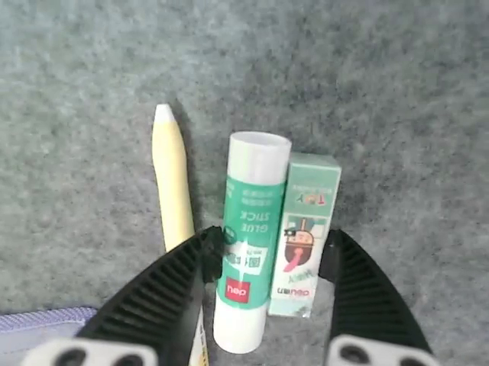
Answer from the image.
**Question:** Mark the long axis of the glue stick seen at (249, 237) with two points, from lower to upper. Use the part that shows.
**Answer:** (236, 353) and (261, 132)

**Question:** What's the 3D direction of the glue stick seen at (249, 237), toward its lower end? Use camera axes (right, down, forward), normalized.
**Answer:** (-0.09, 0.93, 0.34)

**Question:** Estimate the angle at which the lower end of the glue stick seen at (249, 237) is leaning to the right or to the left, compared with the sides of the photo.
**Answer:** 6 deg left

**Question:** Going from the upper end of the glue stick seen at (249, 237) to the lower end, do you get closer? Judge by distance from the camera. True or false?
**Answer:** false

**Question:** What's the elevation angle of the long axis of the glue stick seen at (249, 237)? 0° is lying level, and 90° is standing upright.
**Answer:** 1 deg

